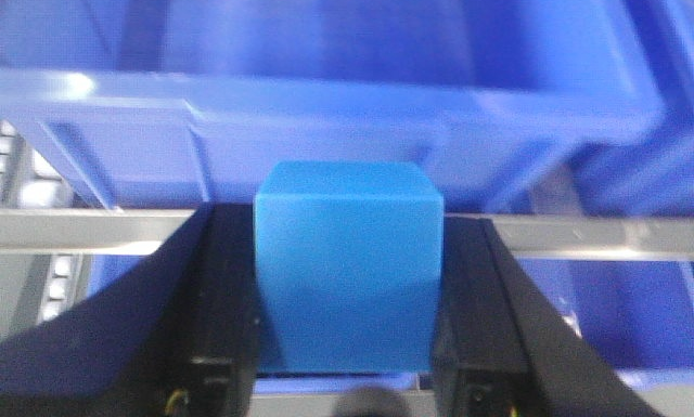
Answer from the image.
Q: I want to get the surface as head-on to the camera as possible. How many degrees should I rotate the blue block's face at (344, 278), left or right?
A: turn it left by 2°
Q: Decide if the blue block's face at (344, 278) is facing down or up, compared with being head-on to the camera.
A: down
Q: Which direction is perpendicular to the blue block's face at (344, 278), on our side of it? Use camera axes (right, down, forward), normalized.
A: x=0.04, y=0.40, z=-0.91
